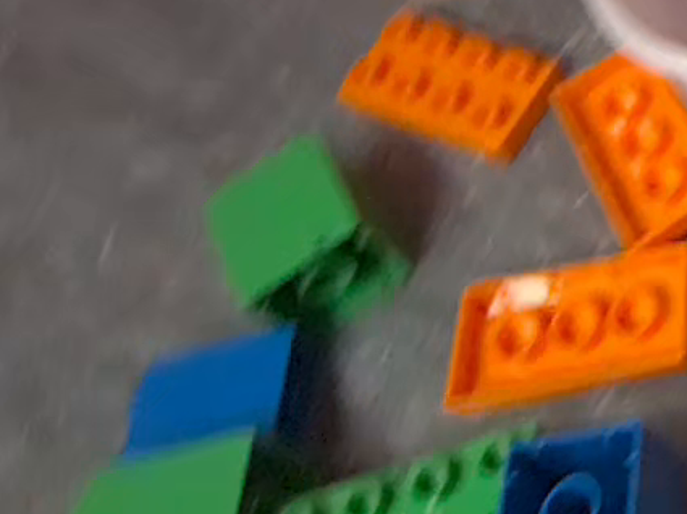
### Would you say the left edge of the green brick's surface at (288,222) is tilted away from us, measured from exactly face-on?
Yes.

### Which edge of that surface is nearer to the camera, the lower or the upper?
The lower edge.

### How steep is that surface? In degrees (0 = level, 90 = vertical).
2°.

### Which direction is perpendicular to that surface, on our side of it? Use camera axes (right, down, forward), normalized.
x=-0.52, y=-0.43, z=-0.73

